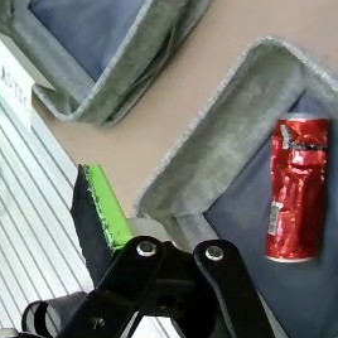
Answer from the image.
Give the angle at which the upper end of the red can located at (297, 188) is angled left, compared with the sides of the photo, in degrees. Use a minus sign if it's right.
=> -5
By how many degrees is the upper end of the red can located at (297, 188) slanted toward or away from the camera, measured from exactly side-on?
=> 2 deg away from the camera.
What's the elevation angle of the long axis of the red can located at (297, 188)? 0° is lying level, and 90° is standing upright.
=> 3 deg.
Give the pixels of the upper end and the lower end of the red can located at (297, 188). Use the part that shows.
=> (300, 113) and (288, 262)
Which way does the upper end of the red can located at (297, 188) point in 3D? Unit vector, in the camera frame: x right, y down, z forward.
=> x=0.08, y=-1.00, z=0.06
